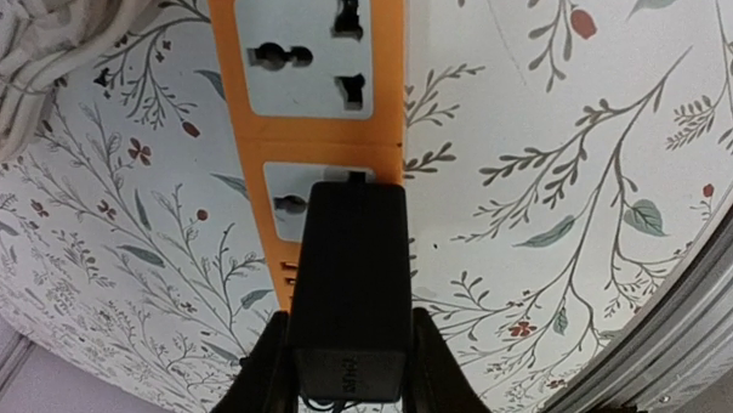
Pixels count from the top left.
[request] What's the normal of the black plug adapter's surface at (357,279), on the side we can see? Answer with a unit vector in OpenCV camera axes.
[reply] [0.01, -0.67, -0.74]
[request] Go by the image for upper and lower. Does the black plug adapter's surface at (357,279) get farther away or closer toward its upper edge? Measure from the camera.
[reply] Farther away
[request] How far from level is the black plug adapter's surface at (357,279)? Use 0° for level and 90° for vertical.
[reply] 85 deg
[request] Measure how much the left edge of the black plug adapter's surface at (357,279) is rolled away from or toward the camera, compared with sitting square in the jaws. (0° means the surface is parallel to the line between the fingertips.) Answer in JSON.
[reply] {"direction": "away", "degrees": 1}
